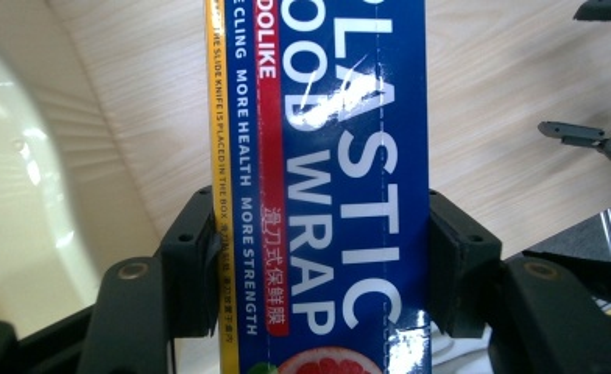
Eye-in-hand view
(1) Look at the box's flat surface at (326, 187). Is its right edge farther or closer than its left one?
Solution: farther
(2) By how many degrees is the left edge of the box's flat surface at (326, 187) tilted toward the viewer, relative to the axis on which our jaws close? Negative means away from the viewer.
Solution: 3
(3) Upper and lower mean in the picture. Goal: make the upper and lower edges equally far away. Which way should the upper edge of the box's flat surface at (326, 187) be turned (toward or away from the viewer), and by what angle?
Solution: 0°
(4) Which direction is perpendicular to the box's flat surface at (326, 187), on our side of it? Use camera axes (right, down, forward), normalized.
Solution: x=0.13, y=0.00, z=-0.99
